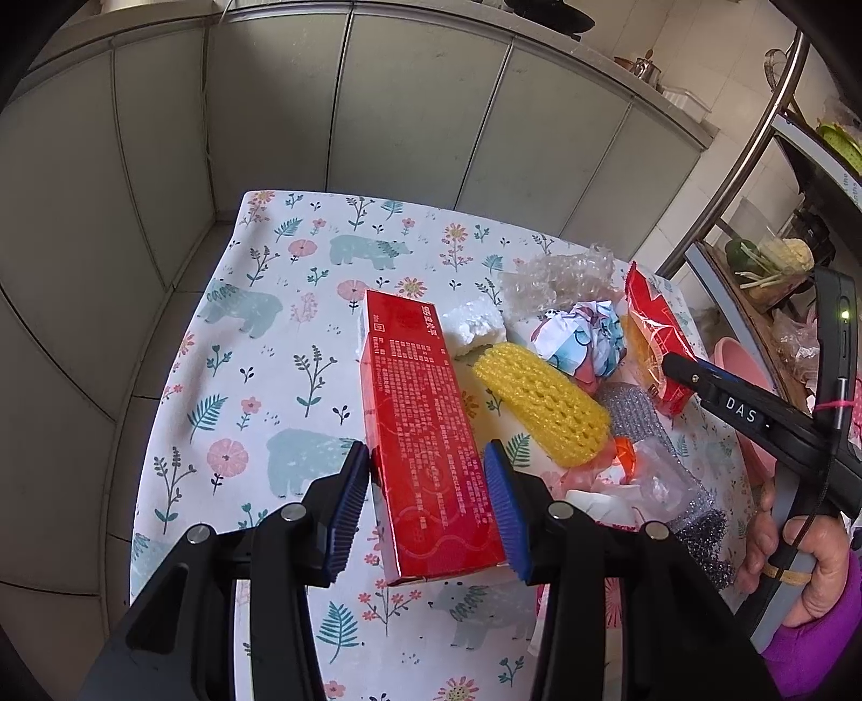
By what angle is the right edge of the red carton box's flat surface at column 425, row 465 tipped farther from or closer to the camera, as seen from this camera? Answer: 23° farther from the camera
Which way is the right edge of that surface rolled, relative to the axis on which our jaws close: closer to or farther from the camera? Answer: farther from the camera
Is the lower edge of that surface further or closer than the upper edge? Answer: closer
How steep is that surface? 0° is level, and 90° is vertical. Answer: 15°
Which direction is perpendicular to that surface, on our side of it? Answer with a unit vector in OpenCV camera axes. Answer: [0.35, -0.72, -0.60]
